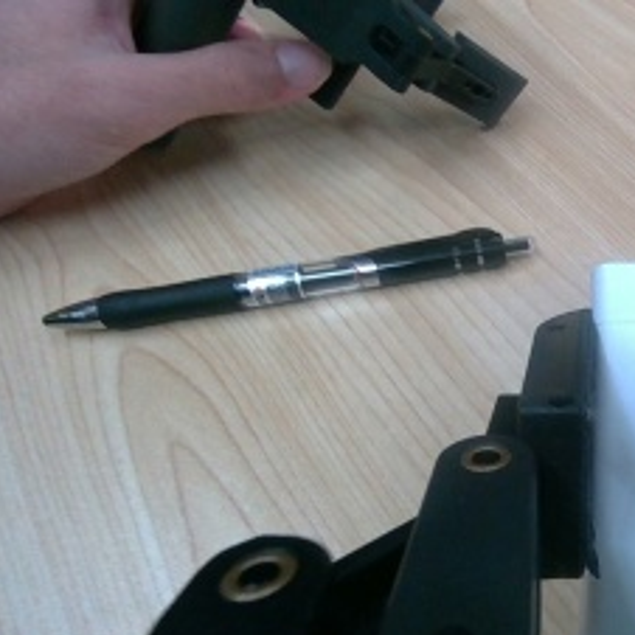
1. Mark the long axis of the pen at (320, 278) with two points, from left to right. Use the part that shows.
(44, 324) and (530, 244)
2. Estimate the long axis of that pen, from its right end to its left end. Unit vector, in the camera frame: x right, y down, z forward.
x=-0.97, y=0.19, z=0.16
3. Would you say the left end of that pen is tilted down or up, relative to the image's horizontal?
Down
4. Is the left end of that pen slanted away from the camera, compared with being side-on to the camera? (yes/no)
Yes
